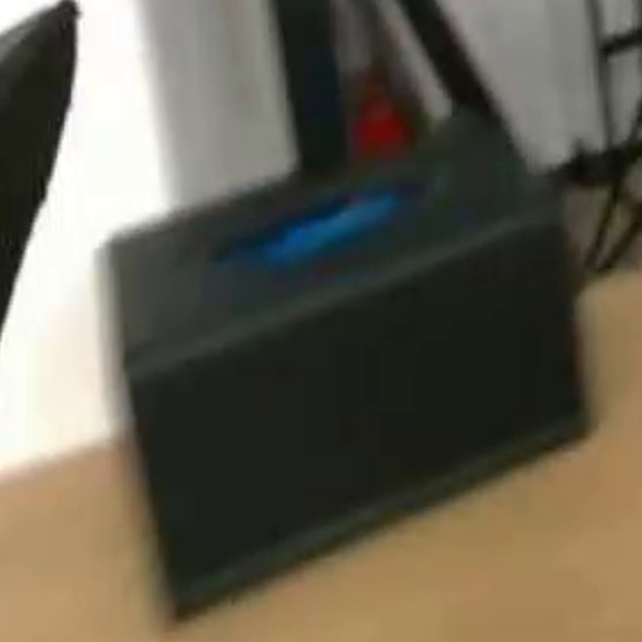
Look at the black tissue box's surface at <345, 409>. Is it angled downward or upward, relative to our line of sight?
Downward

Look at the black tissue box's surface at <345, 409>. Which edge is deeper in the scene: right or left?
The right edge

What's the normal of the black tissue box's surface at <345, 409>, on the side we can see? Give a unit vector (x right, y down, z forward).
(0.23, 0.35, -0.91)

